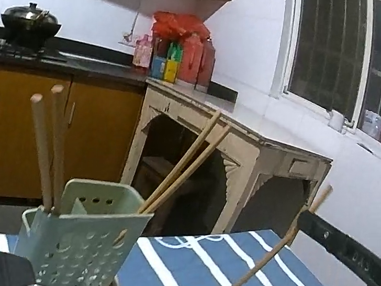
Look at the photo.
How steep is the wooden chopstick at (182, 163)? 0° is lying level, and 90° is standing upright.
66 deg
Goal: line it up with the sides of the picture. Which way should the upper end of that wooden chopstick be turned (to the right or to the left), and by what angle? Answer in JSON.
{"turn": "left", "degrees": 38}
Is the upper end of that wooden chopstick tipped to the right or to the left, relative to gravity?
right
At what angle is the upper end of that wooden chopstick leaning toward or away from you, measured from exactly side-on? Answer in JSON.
{"direction": "away", "degrees": 1}
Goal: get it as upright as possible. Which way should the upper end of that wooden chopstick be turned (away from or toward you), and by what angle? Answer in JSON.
{"turn": "toward", "degrees": 16}
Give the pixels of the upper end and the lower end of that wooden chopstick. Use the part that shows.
(220, 111) and (139, 213)
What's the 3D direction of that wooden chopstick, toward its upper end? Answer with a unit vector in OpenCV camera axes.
(0.64, -0.77, 0.07)
